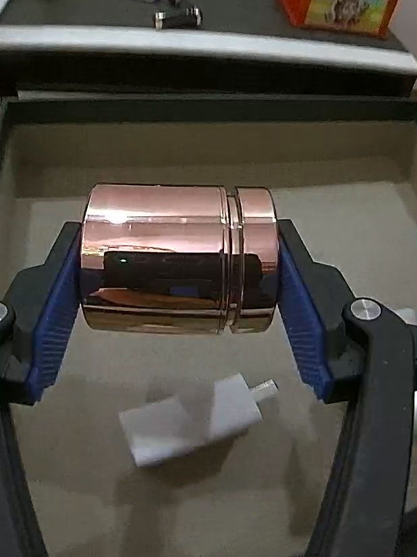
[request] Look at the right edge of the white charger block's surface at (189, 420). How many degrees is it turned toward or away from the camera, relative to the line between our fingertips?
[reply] Away by 5 degrees.
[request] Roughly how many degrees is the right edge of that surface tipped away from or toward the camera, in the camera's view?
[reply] Away by 8 degrees.
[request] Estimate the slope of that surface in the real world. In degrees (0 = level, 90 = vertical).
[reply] 1 degree.
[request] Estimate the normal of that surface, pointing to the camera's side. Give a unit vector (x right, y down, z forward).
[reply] x=0.17, y=-0.45, z=-0.88
